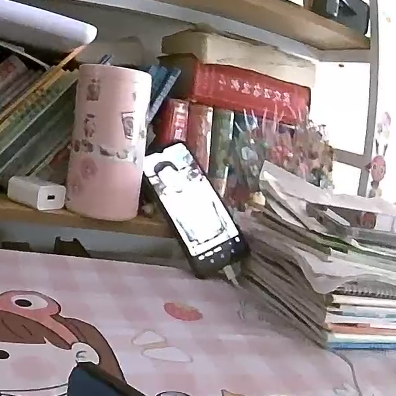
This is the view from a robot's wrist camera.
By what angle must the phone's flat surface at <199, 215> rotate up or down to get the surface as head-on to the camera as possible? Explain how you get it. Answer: Normal (right, down, forward): [0.23, -0.47, -0.85]
Result: Turn it down by 27 degrees.
